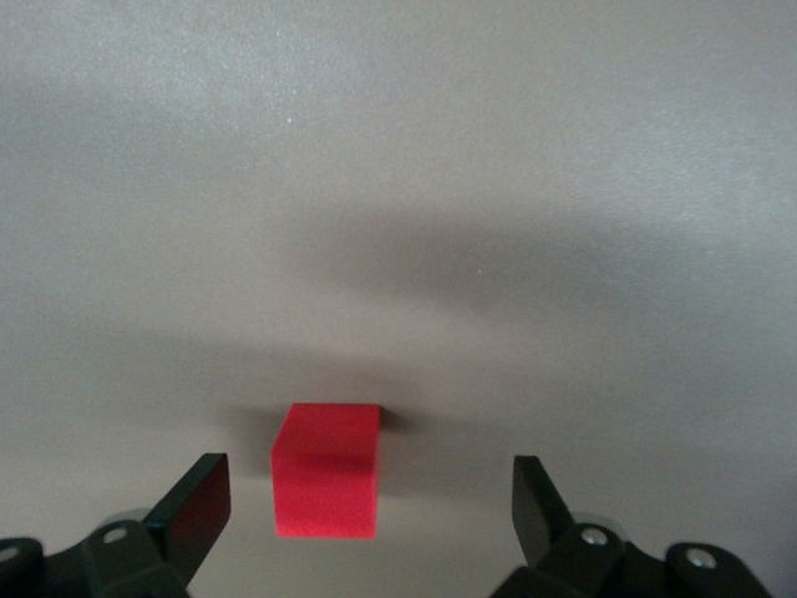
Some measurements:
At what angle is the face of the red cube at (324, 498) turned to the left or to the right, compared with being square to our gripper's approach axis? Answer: To the left by 1 degree.
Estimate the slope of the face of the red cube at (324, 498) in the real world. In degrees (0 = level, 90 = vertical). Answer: 3 degrees.
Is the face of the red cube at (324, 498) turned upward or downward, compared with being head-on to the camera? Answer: Downward.
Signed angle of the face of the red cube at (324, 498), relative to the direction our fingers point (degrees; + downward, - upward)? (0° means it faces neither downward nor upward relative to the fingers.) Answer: 8
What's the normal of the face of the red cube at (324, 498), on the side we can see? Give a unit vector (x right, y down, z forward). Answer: [-0.02, 0.21, -0.98]
